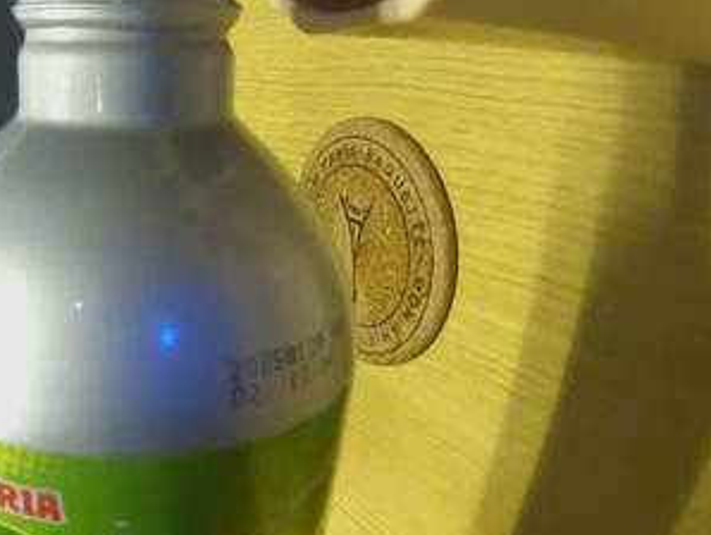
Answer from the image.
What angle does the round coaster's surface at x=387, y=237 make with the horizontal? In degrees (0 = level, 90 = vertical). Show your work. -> Normal (right, down, forward): x=-0.81, y=0.12, z=-0.58
Up: x=-0.82, y=0.11, z=-0.56
Result: 1°.
